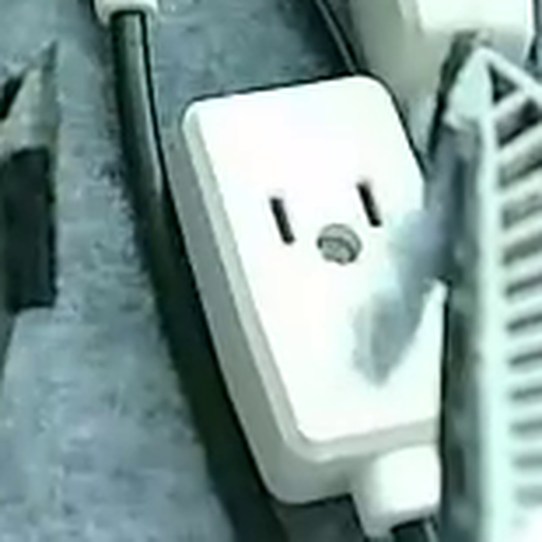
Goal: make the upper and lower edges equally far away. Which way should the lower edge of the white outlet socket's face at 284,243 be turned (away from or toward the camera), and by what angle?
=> Turn it away from the camera by 33 deg.
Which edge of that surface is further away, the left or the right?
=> The right edge.
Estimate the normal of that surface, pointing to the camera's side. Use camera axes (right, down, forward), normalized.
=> (0.18, -0.52, -0.84)
